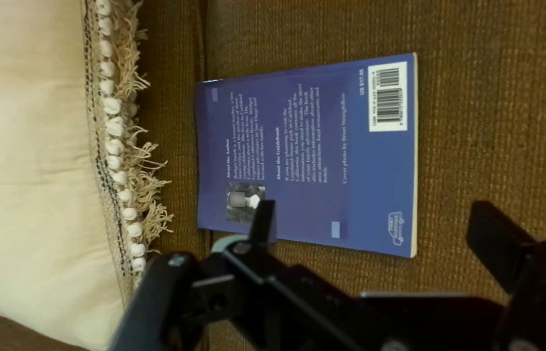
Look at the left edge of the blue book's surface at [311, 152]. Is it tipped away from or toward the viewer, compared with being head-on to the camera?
Away.
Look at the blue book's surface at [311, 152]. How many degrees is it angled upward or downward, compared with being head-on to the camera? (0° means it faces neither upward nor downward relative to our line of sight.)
3° down.
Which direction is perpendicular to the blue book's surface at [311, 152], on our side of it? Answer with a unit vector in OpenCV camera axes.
[-0.56, 0.10, -0.83]
